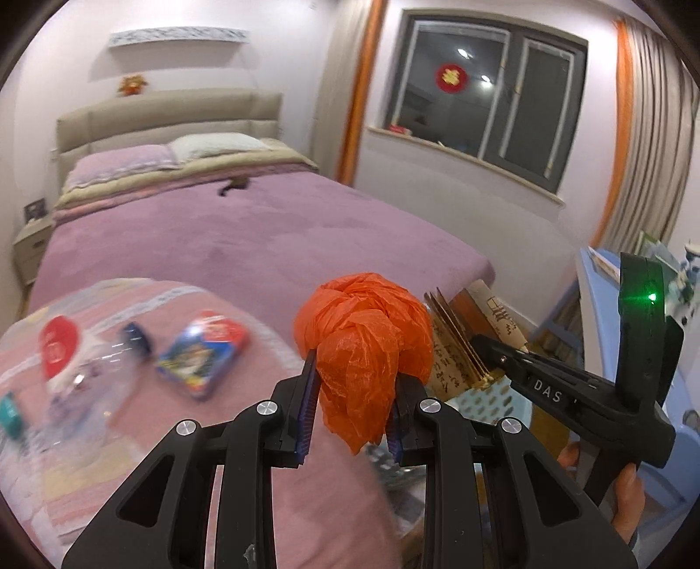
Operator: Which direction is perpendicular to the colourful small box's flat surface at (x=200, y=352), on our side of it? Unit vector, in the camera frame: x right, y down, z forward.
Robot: [0.23, -0.76, -0.61]
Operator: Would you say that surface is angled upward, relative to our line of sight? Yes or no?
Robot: yes
